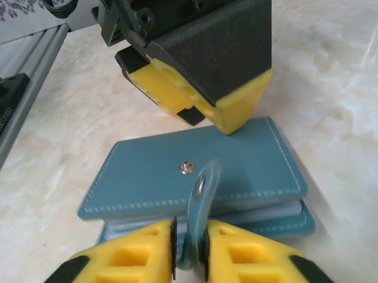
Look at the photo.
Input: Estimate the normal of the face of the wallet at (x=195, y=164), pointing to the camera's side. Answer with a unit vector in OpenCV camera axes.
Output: [-0.17, -0.79, -0.59]
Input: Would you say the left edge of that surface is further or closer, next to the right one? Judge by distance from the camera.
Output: further
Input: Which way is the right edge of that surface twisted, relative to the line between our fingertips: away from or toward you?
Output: toward
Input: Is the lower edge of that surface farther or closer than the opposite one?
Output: closer
